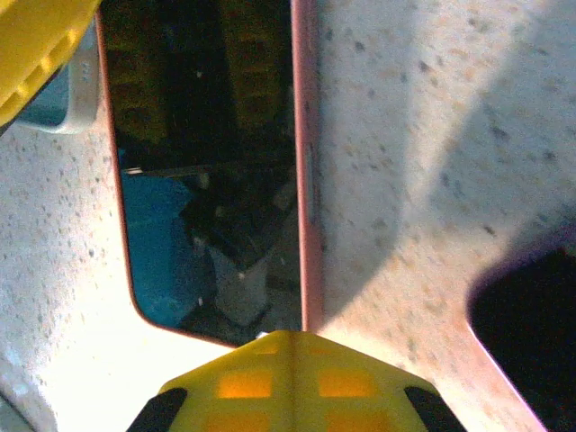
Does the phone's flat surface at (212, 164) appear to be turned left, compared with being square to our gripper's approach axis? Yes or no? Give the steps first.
Normal (right, down, forward): [-0.45, 0.15, -0.88]
Fingers: [0.01, -0.43, 0.90]
Result: Yes.
